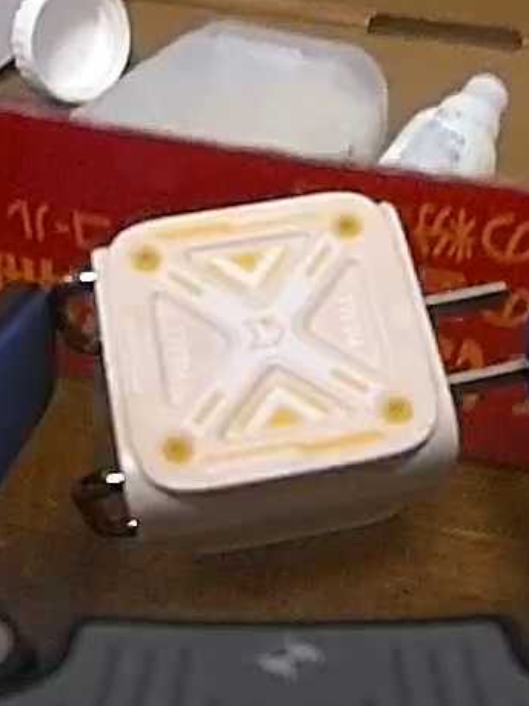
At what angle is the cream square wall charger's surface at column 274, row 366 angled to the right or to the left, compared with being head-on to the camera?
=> 1° right.
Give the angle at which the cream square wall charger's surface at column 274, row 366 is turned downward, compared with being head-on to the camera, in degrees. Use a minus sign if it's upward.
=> -26
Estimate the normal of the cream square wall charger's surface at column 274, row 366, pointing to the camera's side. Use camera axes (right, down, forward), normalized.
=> [0.01, -0.44, -0.90]
